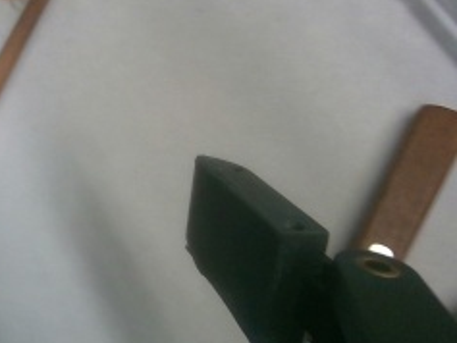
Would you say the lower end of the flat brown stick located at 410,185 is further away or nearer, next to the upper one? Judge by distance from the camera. nearer
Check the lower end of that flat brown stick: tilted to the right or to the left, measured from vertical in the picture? left
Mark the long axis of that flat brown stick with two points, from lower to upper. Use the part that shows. 378,258 and 445,108
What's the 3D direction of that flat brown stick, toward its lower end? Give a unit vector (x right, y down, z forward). [-0.42, 0.84, -0.34]
